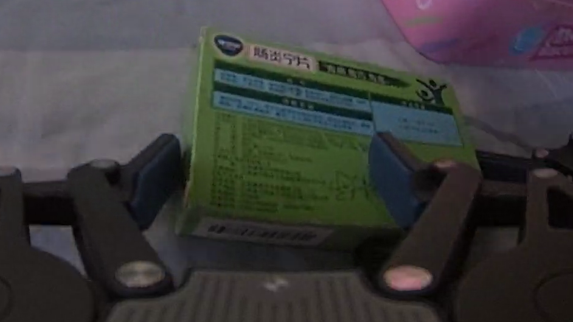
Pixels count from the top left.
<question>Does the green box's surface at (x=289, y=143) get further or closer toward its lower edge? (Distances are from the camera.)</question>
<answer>closer</answer>
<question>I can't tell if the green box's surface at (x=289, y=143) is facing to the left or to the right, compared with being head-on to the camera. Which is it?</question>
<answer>right</answer>
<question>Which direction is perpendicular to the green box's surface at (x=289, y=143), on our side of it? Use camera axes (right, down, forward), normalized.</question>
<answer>x=0.36, y=-0.39, z=-0.85</answer>
